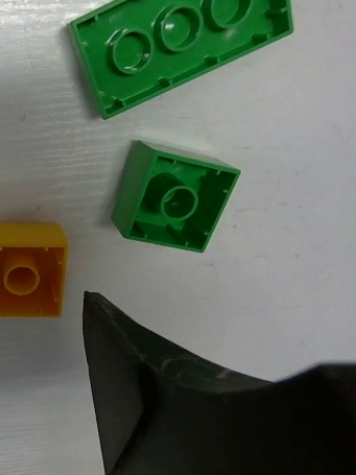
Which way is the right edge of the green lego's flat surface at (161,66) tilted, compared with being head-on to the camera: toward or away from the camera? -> Away
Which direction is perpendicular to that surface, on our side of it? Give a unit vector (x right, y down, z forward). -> (0.35, 0.43, -0.83)
